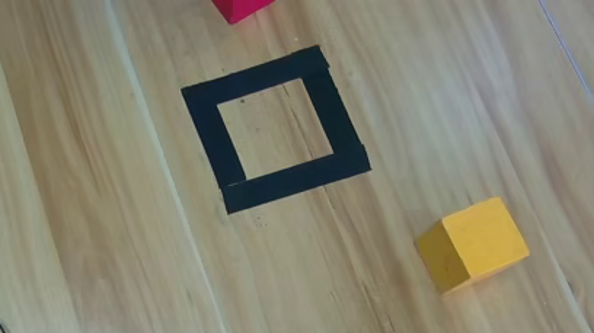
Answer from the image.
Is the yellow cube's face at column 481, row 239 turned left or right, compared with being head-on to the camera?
Right
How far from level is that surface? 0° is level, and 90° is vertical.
1°
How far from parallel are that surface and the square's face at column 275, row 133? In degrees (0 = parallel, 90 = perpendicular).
1°
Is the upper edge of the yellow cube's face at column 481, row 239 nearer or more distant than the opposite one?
More distant
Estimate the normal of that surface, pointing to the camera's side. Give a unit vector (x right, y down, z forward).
[0.18, -0.46, -0.87]
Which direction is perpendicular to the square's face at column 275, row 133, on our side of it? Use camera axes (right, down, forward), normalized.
[0.18, -0.47, -0.87]
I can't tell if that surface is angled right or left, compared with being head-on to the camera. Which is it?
Right
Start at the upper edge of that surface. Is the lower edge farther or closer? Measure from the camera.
Closer
